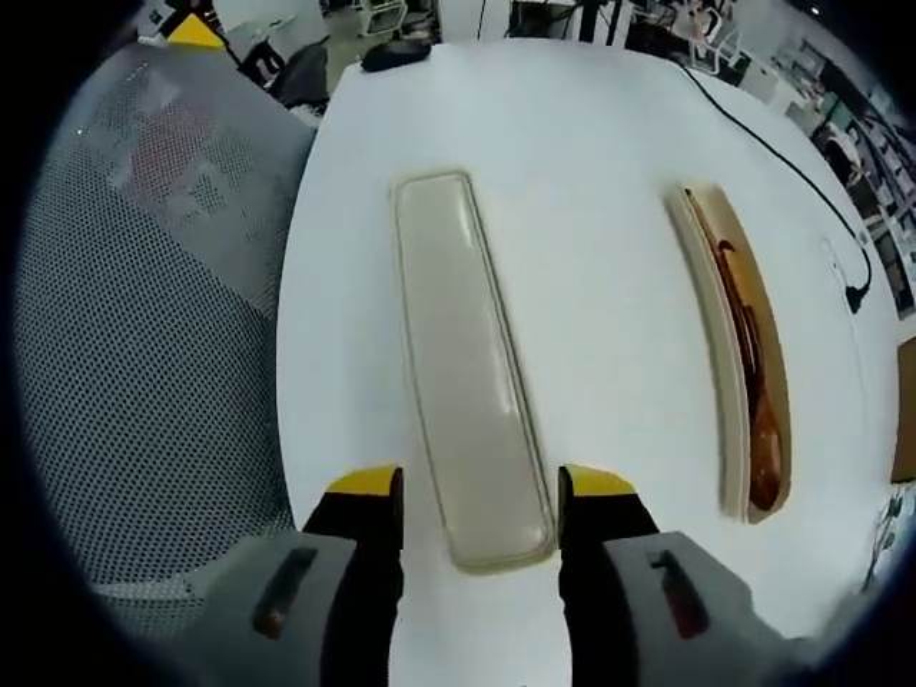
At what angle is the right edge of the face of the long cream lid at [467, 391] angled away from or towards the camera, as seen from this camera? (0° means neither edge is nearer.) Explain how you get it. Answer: Normal (right, down, forward): (-0.11, -0.29, -0.95)
Result: Towards by 4°.
